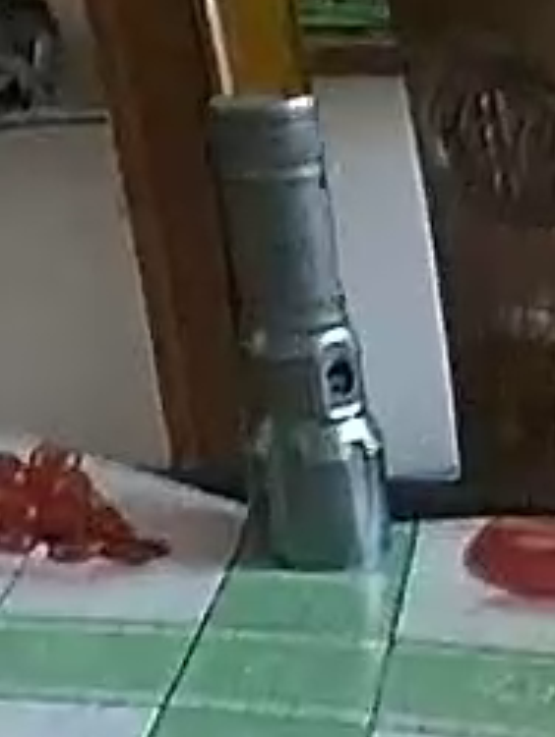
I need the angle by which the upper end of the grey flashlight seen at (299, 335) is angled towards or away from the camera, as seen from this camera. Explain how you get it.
Ends: upper (257, 97); lower (328, 576)
Axis, lower to upper (right, down, forward): (-0.09, -0.98, -0.20)
Result: 11 deg towards
